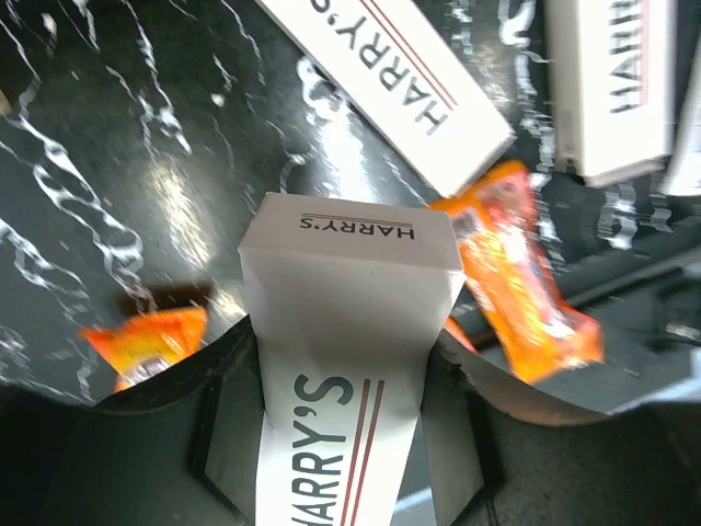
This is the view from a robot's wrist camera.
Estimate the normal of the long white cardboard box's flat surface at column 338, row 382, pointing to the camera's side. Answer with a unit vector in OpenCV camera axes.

x=-0.01, y=0.54, z=-0.84

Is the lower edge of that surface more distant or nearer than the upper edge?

more distant

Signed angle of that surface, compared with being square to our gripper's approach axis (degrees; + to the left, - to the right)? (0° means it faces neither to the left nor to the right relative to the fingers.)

0

